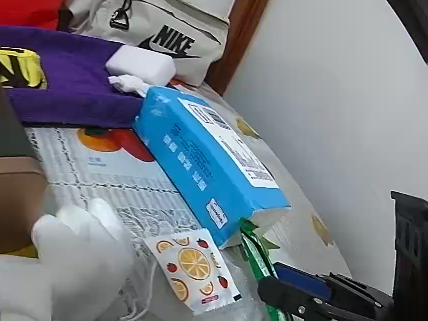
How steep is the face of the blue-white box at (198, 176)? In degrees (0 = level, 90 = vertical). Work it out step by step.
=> Normal (right, down, forward): [-0.60, -0.01, -0.80]
Up: [0.57, -0.73, -0.37]
Result: 87°
